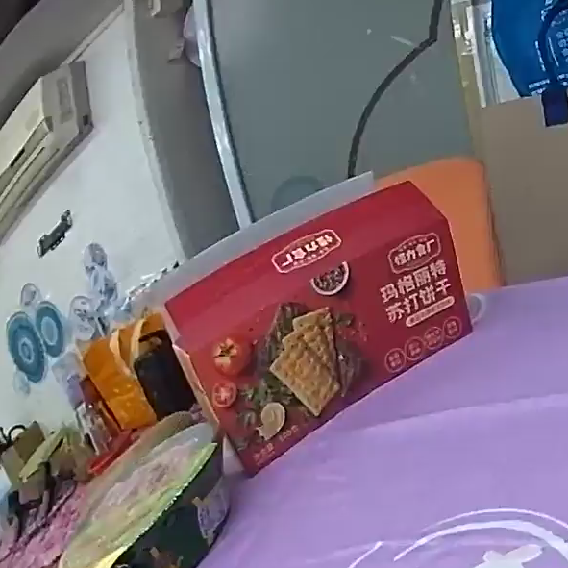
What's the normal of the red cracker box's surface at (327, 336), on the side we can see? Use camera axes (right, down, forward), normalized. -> [0.26, -0.03, -0.97]
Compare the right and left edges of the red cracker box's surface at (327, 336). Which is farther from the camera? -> Right.
